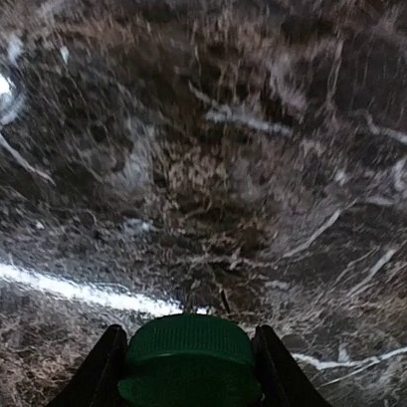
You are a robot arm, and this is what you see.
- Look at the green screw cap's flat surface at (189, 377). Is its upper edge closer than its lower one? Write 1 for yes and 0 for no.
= 1
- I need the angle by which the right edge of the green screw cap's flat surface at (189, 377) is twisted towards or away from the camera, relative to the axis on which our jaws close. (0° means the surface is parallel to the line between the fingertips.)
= 0°
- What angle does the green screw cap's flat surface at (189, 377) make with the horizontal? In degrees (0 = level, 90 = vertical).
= 9°
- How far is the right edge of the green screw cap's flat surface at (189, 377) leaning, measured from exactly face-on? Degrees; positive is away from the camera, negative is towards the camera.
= 0
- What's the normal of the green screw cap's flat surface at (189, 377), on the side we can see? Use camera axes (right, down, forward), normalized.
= [0.03, 0.37, -0.93]
